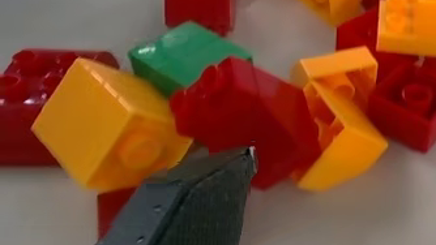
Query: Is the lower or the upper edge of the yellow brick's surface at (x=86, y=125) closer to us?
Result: the lower edge
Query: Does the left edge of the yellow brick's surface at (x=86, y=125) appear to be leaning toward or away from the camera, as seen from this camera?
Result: away from the camera
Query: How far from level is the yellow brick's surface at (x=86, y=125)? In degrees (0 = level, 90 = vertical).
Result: 41°
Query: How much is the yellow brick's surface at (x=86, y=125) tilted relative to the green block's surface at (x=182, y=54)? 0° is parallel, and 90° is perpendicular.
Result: 44°
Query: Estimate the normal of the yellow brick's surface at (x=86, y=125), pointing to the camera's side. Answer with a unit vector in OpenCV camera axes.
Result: (-0.61, -0.20, -0.77)
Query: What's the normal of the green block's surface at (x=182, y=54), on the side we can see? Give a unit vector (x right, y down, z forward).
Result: (-0.08, -0.74, -0.67)
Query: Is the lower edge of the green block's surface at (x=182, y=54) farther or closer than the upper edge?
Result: closer
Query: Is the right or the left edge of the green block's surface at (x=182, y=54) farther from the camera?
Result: the left edge
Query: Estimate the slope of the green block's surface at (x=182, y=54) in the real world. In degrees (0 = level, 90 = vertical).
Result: 4°
